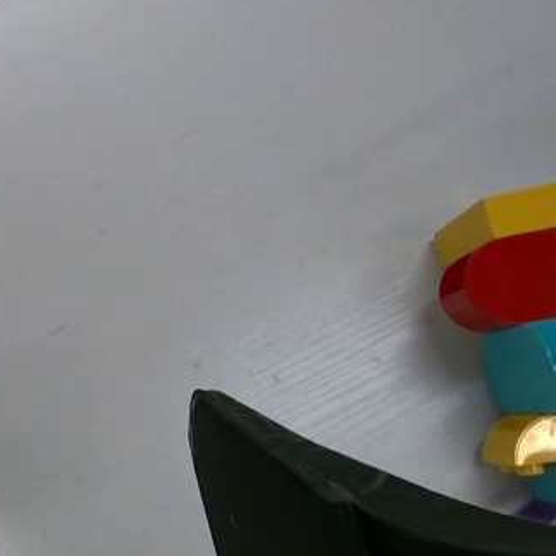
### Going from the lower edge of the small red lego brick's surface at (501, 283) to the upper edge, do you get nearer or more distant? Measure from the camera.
more distant

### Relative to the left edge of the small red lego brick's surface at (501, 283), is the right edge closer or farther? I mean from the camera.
farther

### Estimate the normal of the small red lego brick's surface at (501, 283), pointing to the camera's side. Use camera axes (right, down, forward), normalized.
[0.10, -0.22, -0.97]

